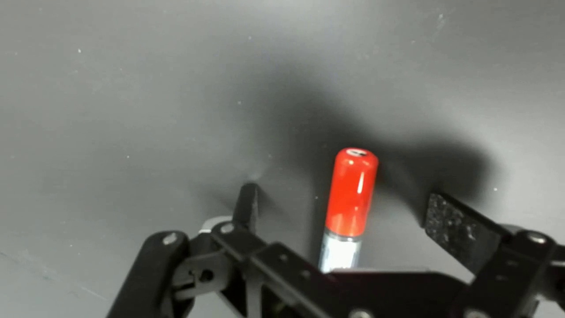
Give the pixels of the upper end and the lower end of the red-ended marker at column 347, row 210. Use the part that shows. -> column 358, row 148 and column 336, row 275
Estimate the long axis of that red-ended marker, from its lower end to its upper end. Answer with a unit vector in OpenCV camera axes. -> x=0.11, y=-0.96, z=-0.24
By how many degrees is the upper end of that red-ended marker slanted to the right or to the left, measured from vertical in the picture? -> 10° right
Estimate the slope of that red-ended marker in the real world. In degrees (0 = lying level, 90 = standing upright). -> 5°
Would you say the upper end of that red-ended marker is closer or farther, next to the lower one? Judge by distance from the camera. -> Closer
